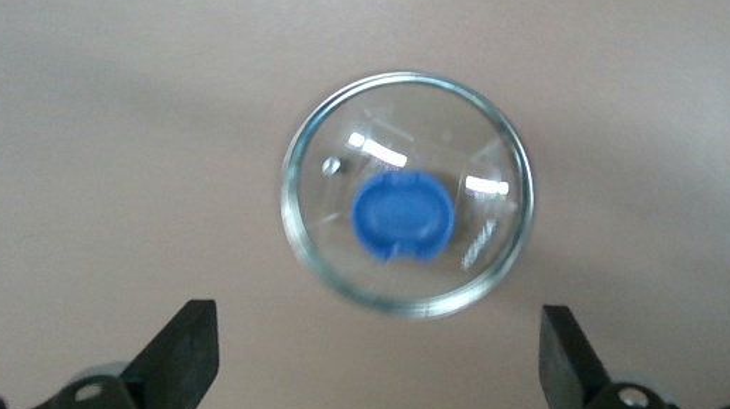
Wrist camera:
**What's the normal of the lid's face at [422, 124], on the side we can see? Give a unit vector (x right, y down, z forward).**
[-0.14, 0.26, -0.96]

